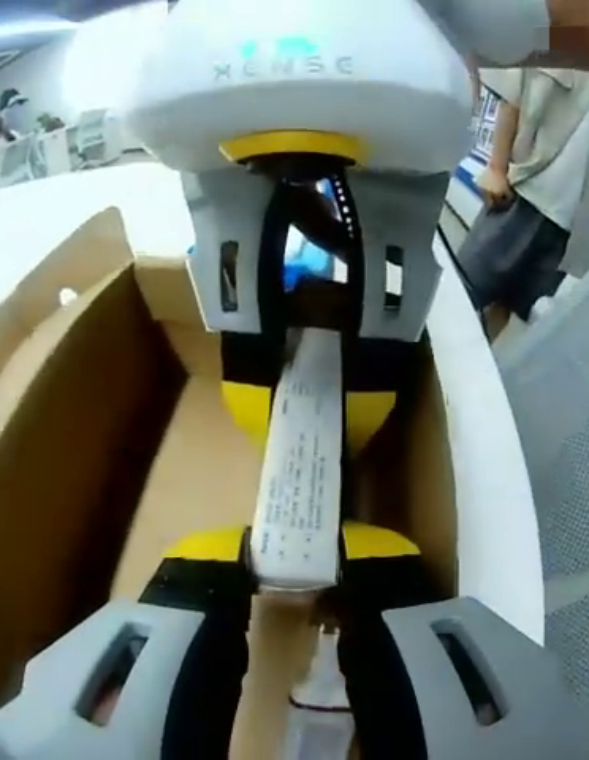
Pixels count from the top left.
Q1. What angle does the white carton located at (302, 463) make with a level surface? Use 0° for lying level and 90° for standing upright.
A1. 6°

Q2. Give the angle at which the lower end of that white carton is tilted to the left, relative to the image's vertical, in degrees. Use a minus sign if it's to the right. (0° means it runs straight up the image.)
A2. 7

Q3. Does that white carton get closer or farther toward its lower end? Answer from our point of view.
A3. Closer

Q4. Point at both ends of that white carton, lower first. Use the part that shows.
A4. (285, 595) and (317, 329)

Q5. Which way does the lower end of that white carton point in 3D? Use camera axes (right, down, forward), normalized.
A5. x=-0.12, y=0.81, z=-0.58

